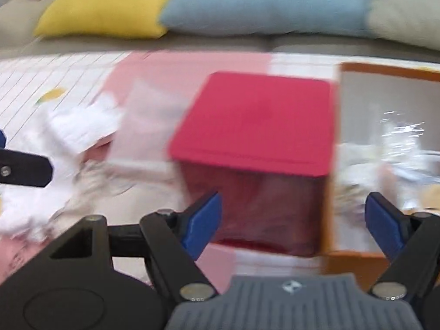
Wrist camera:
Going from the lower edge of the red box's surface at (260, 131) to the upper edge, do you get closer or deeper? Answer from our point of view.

Deeper

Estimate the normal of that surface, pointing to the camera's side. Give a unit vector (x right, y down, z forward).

(-0.14, -0.66, -0.74)

